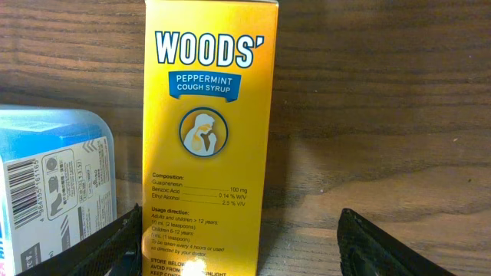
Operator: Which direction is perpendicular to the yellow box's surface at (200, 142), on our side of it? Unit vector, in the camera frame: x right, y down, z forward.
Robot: [-0.02, 0.15, -0.99]
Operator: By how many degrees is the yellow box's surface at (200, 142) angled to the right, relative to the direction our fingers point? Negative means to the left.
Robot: -1
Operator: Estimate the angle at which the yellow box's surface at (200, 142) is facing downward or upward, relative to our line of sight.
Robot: Downward by 10°
